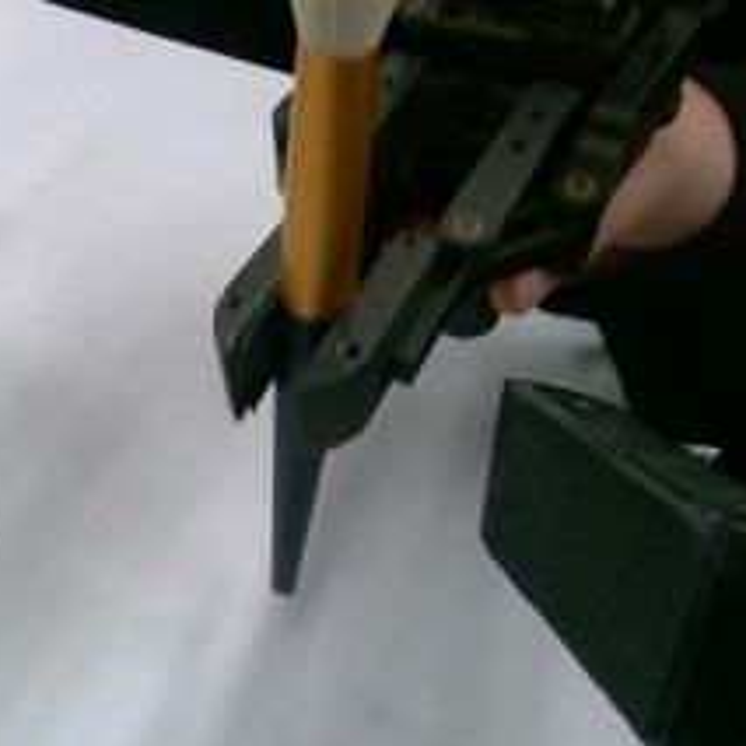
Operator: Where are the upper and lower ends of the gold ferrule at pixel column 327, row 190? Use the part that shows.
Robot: column 339, row 47 and column 315, row 320
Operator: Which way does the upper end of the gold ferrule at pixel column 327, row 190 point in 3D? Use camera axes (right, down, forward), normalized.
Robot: (0.12, -0.75, -0.65)
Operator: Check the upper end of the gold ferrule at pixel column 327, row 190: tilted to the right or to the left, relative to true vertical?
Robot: Left.
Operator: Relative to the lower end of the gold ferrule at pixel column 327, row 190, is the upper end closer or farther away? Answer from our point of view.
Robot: Closer.
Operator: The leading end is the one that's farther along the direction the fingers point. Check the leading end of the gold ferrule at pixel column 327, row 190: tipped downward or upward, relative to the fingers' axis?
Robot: Down.
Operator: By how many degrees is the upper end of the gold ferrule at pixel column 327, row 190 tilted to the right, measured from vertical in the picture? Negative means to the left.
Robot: 5
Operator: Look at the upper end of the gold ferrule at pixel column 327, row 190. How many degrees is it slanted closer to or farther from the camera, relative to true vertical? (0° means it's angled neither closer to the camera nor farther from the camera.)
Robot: Closer by 1 degree.
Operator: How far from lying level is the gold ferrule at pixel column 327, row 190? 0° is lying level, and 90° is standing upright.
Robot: 77 degrees.
